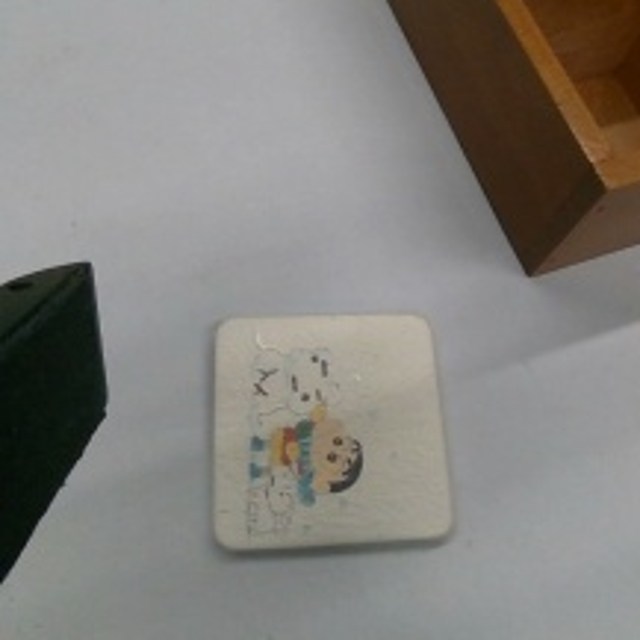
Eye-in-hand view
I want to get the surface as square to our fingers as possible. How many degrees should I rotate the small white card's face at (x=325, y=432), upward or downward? turn it 42 degrees down
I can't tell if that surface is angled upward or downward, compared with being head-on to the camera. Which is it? up
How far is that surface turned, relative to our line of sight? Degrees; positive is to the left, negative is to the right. 0
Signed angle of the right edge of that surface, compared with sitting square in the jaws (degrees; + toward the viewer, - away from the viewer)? -2
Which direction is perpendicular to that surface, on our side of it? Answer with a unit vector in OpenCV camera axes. [0.00, -0.37, -0.93]
